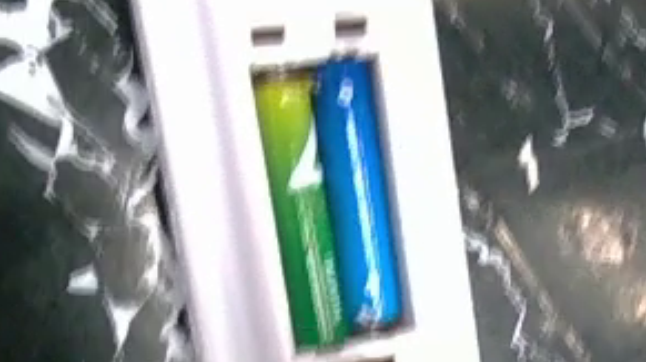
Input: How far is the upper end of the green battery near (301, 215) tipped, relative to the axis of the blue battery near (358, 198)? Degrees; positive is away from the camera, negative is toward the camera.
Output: 1
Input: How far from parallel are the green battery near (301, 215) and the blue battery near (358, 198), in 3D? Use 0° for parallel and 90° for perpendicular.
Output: 1 degree
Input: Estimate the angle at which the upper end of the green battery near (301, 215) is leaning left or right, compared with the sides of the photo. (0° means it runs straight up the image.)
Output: Left by 9 degrees
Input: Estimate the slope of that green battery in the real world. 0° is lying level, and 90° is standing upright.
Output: 3 degrees
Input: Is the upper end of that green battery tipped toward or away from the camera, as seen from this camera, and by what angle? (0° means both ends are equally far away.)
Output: Away by 3 degrees
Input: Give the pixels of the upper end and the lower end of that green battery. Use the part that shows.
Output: (278, 75) and (323, 348)
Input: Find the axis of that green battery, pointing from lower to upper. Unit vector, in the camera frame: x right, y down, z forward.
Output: (-0.16, -0.98, 0.09)
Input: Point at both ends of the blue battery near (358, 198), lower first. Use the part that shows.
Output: (378, 330) and (336, 60)
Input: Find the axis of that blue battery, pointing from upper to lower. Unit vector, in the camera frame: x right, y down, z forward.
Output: (0.16, 0.98, -0.07)
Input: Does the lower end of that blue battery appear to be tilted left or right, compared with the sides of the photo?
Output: Right
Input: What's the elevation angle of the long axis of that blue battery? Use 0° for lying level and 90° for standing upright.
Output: 2 degrees
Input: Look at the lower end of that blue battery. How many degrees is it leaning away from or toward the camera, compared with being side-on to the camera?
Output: Toward by 3 degrees
